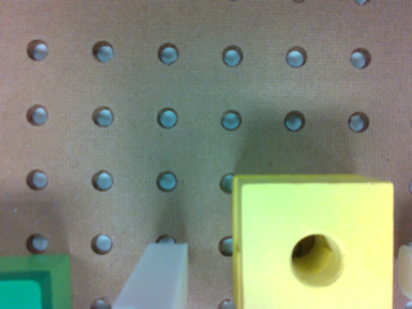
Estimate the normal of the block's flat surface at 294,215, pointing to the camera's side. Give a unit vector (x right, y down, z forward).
x=0.02, y=0.03, z=-1.00

